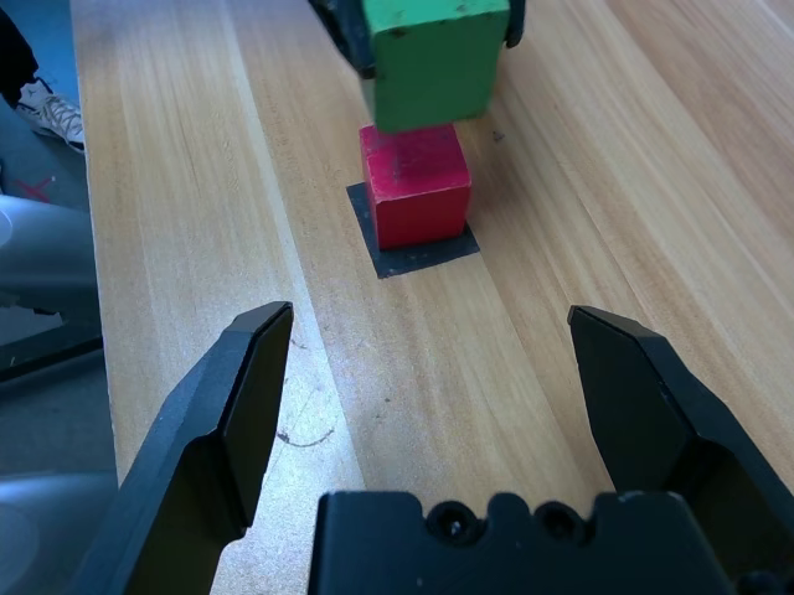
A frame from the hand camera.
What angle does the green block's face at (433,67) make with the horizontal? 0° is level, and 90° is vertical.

86°

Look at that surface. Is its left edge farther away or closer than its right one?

Closer

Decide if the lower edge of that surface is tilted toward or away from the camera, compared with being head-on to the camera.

Away

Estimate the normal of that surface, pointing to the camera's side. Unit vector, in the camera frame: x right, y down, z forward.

(0.22, 0.86, -0.46)

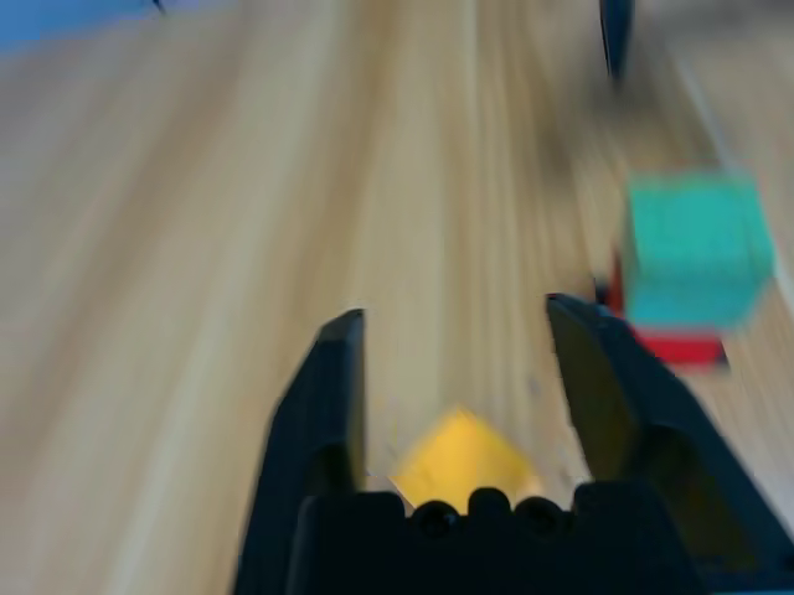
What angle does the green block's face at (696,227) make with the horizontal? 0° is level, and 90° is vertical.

1°

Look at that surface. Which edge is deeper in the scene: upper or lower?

Upper

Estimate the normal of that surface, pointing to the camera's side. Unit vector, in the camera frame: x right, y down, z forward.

(-0.24, -0.58, -0.78)

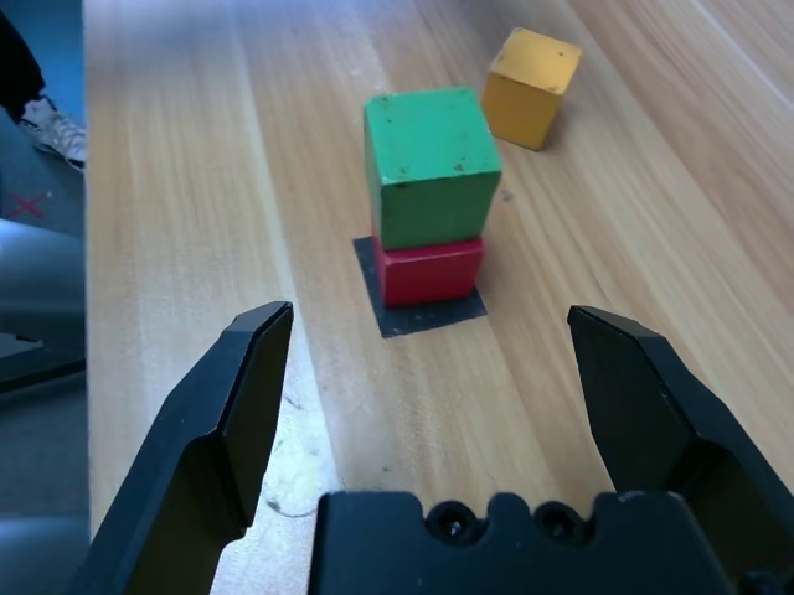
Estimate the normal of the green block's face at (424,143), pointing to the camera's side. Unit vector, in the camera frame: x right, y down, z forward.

(0.02, -0.47, -0.88)

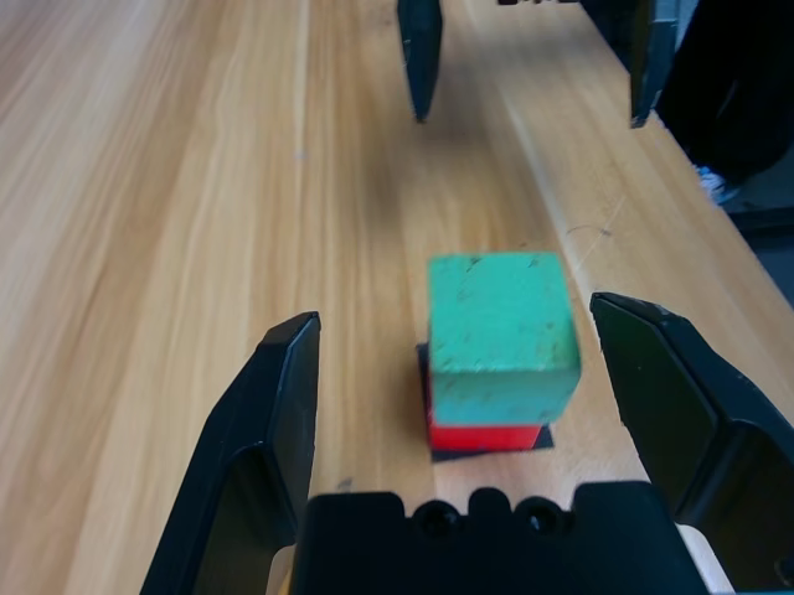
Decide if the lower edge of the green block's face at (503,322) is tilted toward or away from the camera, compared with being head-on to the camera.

Toward

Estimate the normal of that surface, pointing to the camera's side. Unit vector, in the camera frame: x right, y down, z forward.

(-0.06, -0.59, -0.81)

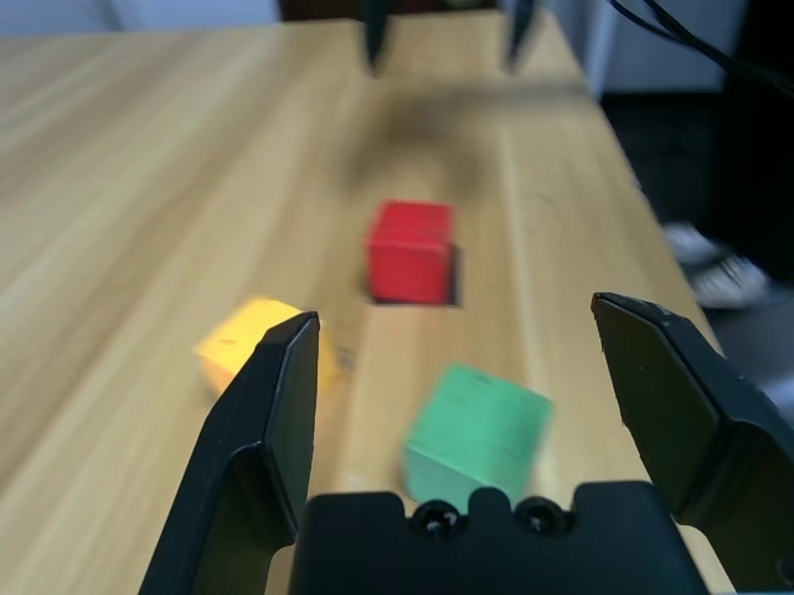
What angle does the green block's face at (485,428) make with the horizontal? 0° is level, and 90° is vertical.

0°

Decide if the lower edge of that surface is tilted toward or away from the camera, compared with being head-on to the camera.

Toward

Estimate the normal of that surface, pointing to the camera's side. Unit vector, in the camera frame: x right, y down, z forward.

(-0.07, -0.73, -0.68)

